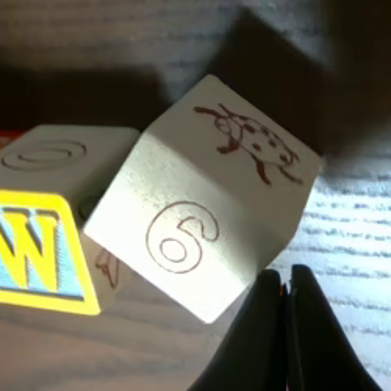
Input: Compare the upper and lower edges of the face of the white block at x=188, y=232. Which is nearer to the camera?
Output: The upper edge
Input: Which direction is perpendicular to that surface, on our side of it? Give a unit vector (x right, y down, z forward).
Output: (-0.32, 0.44, -0.84)
